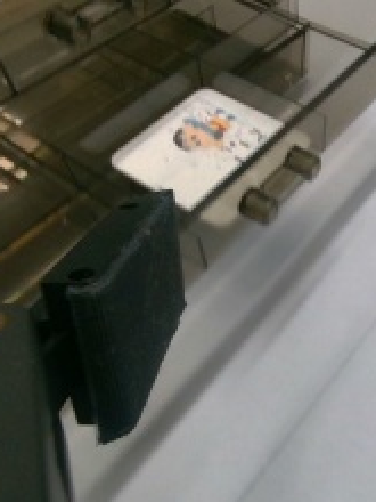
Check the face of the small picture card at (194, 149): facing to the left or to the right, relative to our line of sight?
left
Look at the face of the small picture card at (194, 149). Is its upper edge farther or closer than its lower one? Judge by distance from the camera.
farther
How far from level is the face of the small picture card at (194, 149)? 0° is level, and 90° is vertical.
3°
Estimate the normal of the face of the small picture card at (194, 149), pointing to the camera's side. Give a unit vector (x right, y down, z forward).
[-0.20, -0.59, -0.78]
